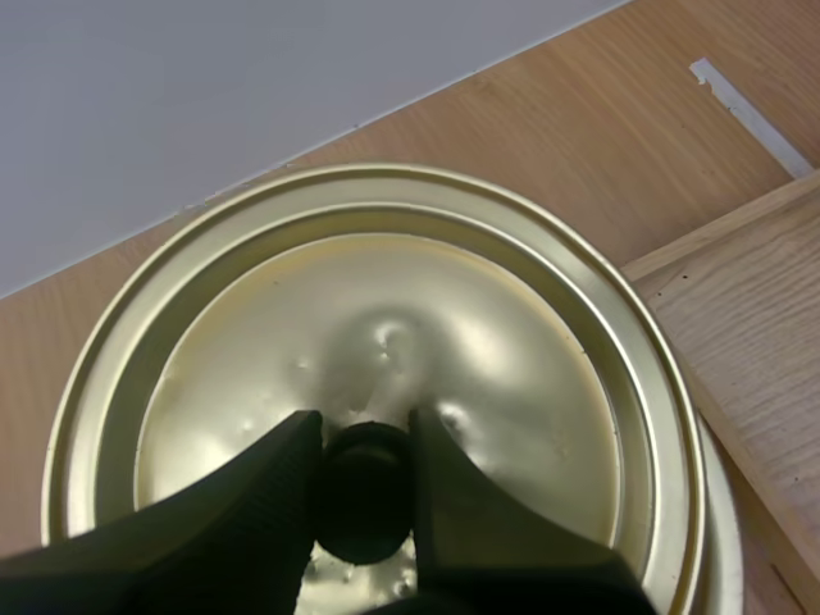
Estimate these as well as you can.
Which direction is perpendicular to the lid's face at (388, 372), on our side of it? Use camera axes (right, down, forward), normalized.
[-0.04, -0.15, -0.99]
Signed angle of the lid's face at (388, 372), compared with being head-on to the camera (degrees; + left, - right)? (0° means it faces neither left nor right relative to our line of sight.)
5
